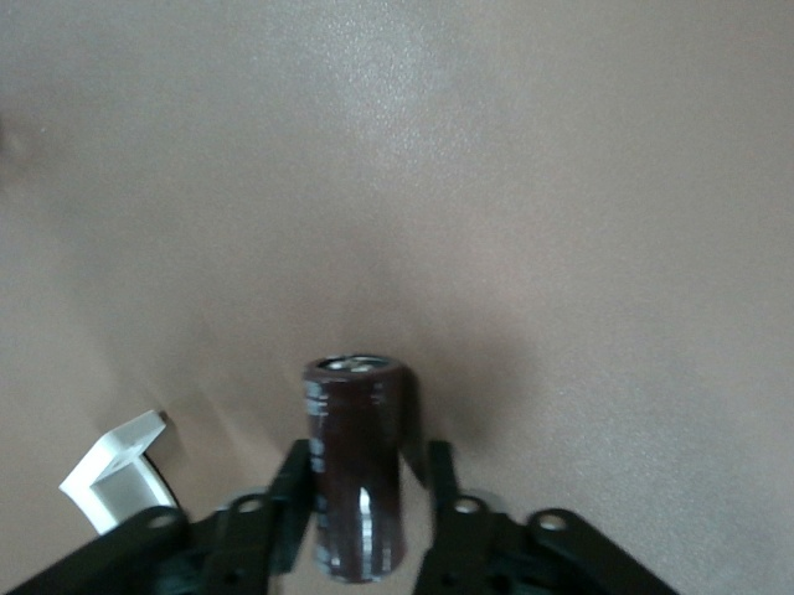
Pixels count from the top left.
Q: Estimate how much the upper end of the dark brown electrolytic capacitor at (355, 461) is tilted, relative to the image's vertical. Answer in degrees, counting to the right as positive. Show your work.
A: Ends: upper (348, 355); lower (363, 582)
Result: -4
